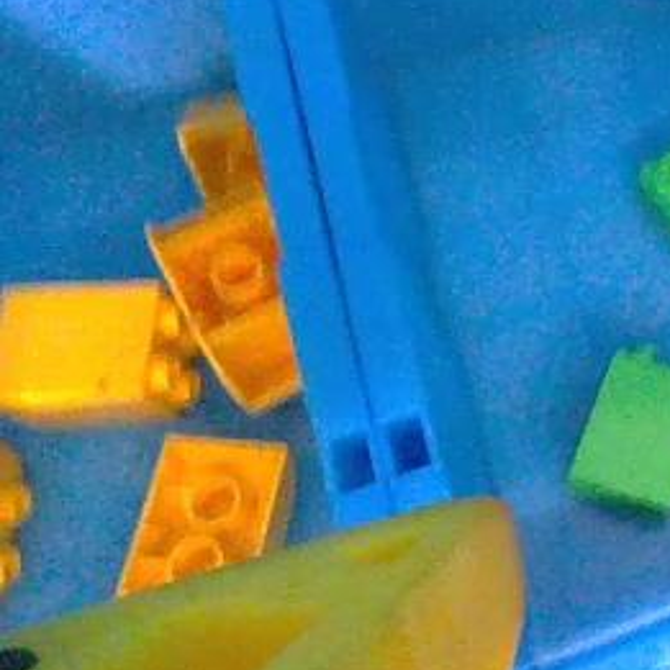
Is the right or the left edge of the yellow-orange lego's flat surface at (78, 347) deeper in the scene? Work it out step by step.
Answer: Normal (right, down, forward): (-0.23, -0.27, -0.93)
Result: left
